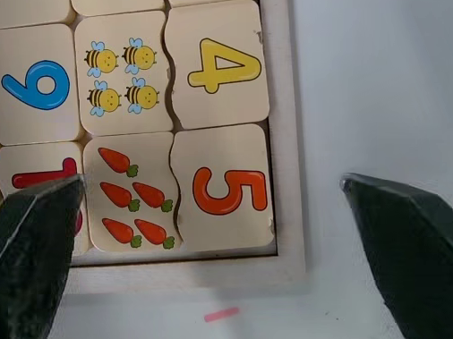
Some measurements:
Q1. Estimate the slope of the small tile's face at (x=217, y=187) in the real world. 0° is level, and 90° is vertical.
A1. 1 deg

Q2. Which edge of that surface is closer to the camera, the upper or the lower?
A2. the upper edge

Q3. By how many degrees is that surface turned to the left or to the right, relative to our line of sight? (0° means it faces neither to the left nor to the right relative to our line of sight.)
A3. to the right by 5 deg

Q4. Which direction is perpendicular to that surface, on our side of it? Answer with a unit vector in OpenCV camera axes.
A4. x=0.11, y=0.10, z=-0.99

